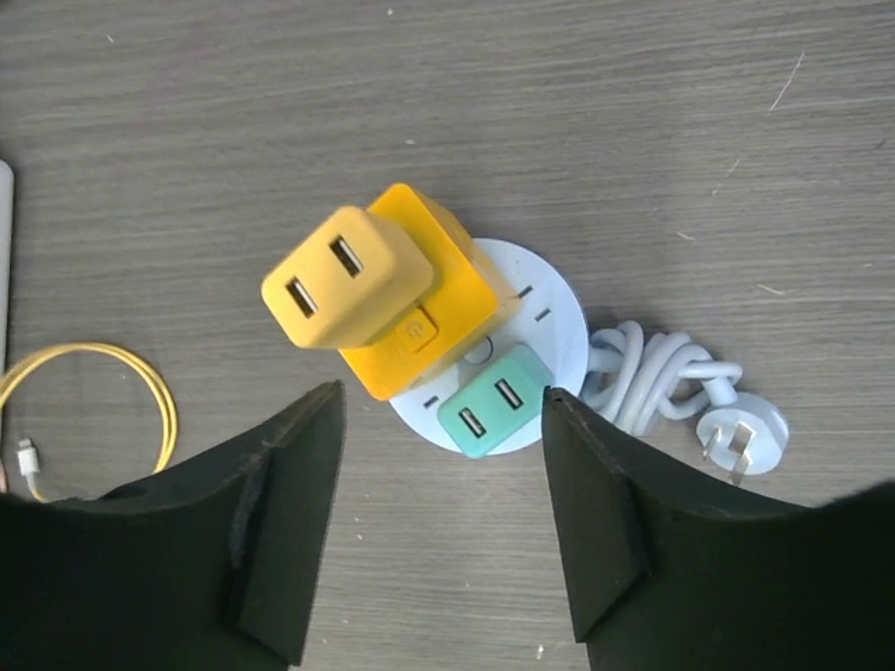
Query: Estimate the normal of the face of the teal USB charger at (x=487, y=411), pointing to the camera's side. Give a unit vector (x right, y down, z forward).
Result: (-0.24, 0.08, -0.97)
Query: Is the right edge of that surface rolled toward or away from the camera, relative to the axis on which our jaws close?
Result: toward the camera
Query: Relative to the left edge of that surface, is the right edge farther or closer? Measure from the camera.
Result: closer
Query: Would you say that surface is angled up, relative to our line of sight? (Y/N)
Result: N
